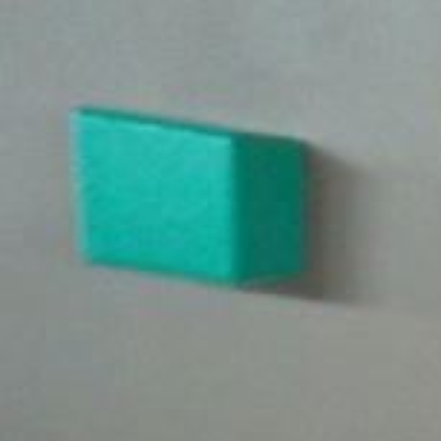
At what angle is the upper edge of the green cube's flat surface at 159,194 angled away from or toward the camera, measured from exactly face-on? toward the camera by 3 deg
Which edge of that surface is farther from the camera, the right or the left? the left edge
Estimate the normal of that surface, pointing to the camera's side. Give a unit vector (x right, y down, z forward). x=-0.46, y=0.06, z=-0.88
